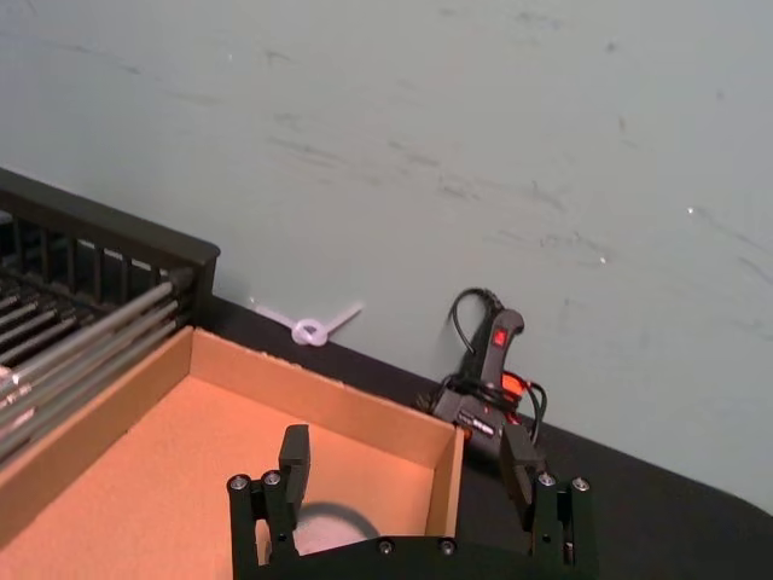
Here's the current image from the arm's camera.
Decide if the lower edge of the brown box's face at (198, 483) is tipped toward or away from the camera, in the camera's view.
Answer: toward
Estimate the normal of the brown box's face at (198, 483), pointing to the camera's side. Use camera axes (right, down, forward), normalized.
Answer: x=0.26, y=-0.87, z=-0.43
